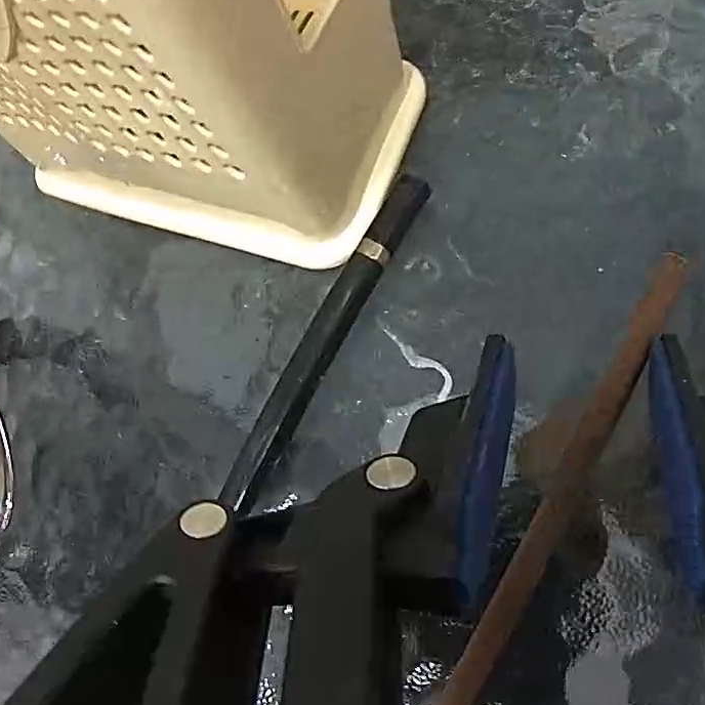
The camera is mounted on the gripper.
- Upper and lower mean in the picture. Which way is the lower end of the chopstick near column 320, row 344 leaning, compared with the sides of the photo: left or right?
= Left
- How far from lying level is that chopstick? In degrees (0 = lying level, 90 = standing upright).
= 3 degrees
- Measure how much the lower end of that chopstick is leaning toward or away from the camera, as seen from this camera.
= Toward by 2 degrees
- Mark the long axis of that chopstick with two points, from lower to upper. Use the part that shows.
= column 231, row 512 and column 418, row 179
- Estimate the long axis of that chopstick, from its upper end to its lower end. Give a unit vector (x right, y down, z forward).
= [-0.50, 0.87, -0.04]
